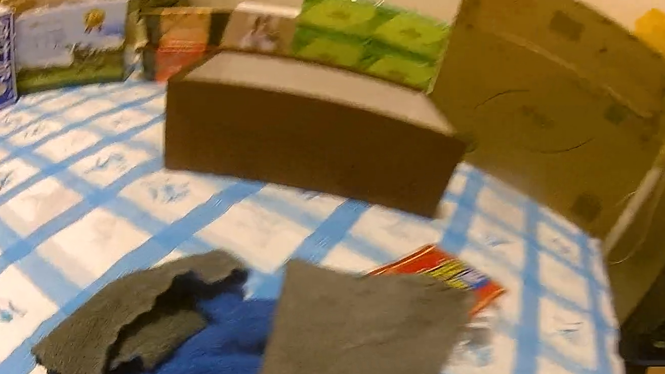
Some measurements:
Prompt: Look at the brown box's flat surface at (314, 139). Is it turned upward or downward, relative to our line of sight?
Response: down

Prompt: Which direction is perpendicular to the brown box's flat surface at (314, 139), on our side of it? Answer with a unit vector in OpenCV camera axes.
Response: (0.01, 0.48, -0.88)

